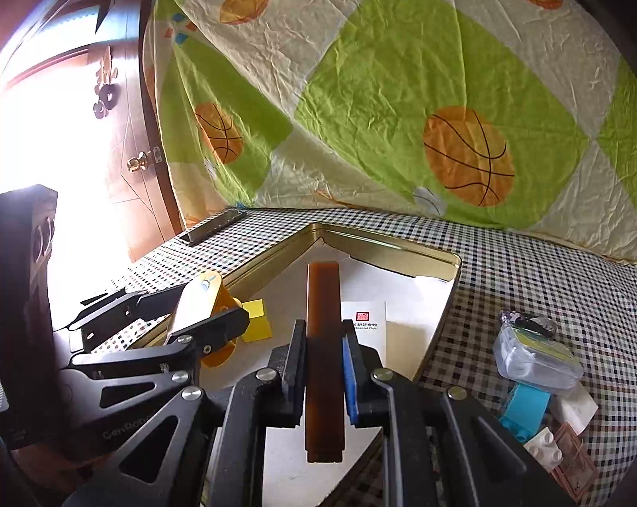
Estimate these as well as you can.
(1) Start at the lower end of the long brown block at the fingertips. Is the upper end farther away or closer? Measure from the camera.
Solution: farther away
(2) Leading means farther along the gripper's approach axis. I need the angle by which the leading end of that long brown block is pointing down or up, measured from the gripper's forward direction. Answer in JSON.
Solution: {"direction": "up", "degrees": 41}
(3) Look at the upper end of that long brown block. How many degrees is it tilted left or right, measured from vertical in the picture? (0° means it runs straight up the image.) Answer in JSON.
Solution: {"direction": "left", "degrees": 1}
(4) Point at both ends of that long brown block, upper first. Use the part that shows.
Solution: (323, 261) and (326, 463)
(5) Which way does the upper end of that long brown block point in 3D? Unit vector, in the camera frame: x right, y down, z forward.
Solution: [0.00, -0.81, 0.59]
